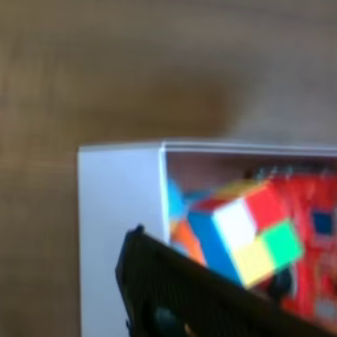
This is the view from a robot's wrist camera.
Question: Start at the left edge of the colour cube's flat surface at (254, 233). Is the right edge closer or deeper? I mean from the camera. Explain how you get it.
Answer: Normal (right, down, forward): x=0.60, y=0.00, z=-0.80
Result: Deeper.

